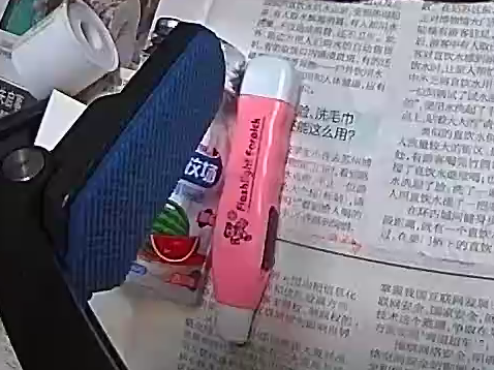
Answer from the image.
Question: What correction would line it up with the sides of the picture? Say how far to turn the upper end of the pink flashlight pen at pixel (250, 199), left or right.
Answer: turn it left by 7 degrees

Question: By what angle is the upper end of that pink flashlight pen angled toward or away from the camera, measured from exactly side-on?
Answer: away by 3 degrees

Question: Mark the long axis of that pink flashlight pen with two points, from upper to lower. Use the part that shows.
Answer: (271, 55) and (236, 342)

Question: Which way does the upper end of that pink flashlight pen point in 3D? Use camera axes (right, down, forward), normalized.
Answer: x=0.17, y=-0.98, z=0.08

